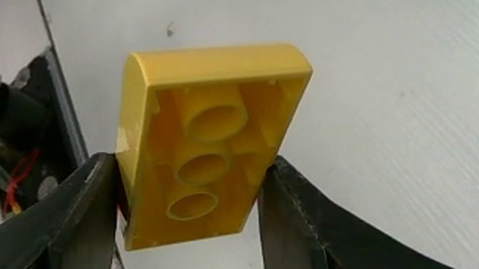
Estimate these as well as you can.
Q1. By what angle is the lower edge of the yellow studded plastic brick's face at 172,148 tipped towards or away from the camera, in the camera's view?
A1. 51° away

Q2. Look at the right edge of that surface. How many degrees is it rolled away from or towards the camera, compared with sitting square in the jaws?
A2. 16° away

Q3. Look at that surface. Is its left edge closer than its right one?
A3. Yep

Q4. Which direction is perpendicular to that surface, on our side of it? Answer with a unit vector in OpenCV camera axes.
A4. (0.32, 0.74, -0.59)

